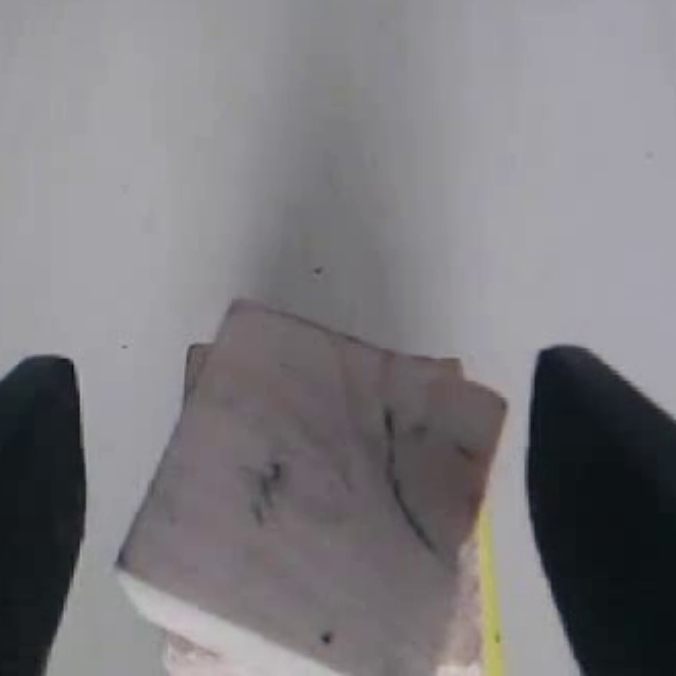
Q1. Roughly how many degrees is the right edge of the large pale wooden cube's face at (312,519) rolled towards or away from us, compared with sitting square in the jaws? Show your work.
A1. Normal (right, down, forward): x=0.08, y=-0.36, z=-0.93
Line between the fingertips: x=1.00, y=0.01, z=0.07
Result: 1 degree away

